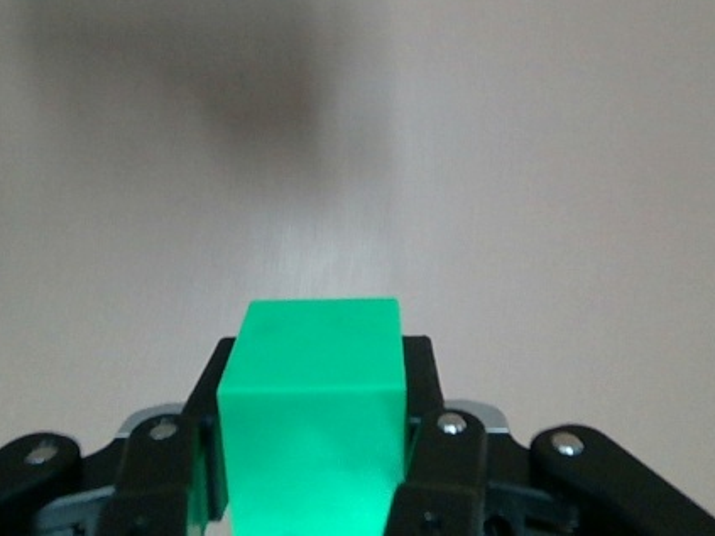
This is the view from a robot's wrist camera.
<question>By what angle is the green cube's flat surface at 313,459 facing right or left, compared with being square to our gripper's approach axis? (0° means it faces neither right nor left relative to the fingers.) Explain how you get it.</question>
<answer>Normal (right, down, forward): x=-0.01, y=0.31, z=-0.95
Fingers: x=0.01, y=-0.31, z=0.95
Result: 0°</answer>
